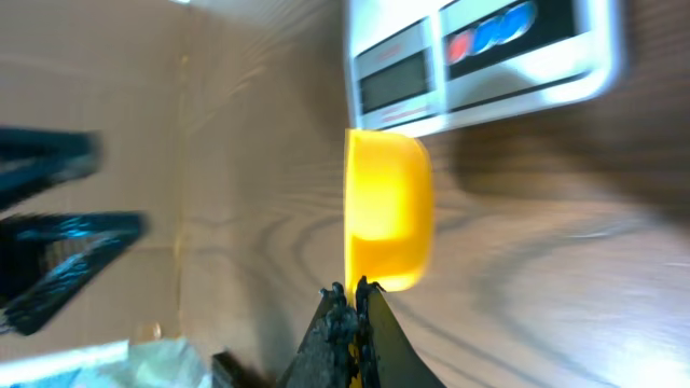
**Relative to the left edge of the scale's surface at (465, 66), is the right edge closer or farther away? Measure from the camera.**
closer

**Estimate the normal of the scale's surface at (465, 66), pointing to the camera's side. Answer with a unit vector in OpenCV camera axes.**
x=-0.81, y=0.09, z=-0.58

